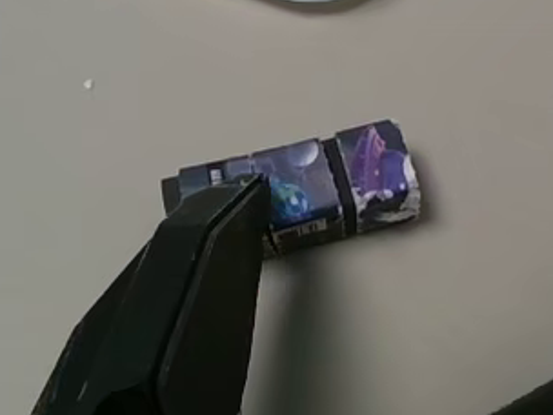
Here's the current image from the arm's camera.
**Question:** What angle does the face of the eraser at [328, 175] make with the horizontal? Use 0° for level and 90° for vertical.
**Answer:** 3 degrees.

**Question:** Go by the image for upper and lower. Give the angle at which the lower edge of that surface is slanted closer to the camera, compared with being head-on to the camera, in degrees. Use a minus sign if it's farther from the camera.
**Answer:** 24

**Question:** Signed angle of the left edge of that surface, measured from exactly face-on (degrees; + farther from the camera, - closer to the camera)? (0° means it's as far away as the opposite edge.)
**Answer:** 2

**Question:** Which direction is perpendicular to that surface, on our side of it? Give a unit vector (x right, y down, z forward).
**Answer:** [-0.10, -0.36, -0.93]

